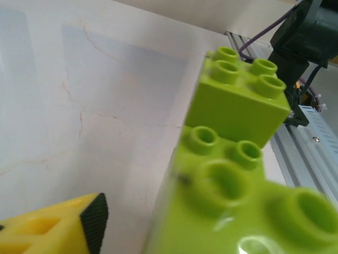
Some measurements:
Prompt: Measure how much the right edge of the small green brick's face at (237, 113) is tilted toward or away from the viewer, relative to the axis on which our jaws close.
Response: toward the viewer by 7 degrees

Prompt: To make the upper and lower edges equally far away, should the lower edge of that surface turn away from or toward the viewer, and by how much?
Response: turn it toward the viewer by 30 degrees

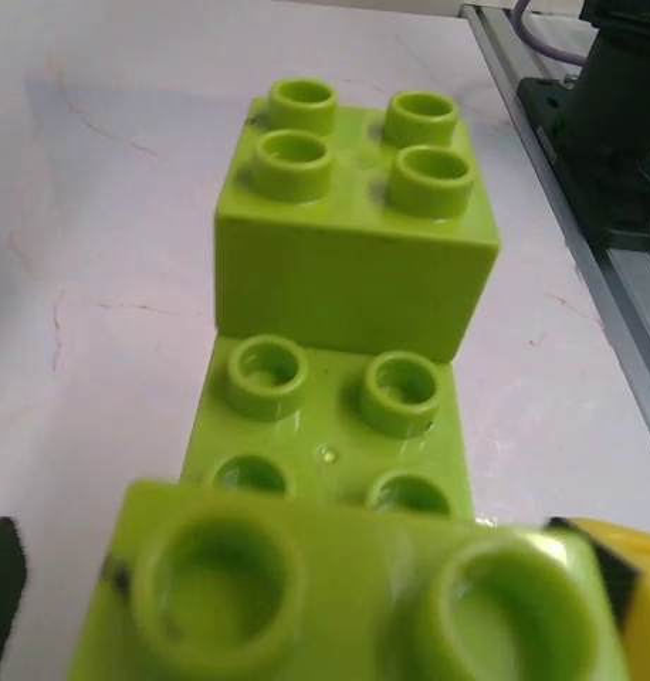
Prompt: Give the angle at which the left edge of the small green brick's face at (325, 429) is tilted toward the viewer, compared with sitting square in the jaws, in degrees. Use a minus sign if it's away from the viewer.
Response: 4

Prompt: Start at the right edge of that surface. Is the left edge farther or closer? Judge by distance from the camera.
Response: closer

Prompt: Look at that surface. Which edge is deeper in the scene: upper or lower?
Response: the upper edge

